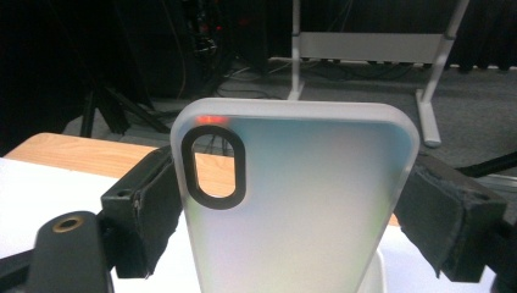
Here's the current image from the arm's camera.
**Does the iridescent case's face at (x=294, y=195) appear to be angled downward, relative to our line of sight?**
yes

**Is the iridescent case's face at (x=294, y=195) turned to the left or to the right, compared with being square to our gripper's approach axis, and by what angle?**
1 degree left

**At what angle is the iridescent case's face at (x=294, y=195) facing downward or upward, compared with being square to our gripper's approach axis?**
12 degrees down

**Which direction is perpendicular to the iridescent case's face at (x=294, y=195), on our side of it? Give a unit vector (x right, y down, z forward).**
x=-0.02, y=0.50, z=-0.87

